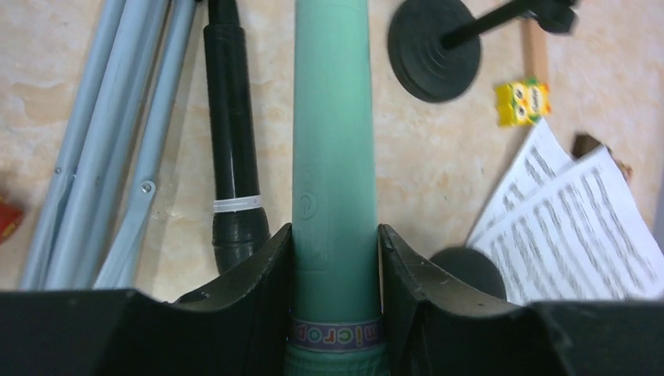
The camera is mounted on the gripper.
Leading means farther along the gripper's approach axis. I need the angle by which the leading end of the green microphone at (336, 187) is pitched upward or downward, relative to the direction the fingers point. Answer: Upward by 33°.
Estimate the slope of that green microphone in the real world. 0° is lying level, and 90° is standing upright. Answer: 9°.
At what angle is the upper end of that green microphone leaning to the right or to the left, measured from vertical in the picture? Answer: To the left by 1°.
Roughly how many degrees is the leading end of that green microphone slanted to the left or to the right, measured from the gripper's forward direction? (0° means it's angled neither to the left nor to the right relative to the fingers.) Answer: To the left by 1°.
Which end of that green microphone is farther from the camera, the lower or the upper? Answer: The upper end.
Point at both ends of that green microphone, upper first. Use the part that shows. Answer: (333, 0) and (339, 375)
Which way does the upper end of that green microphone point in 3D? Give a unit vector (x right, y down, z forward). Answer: [-0.01, -0.99, 0.12]
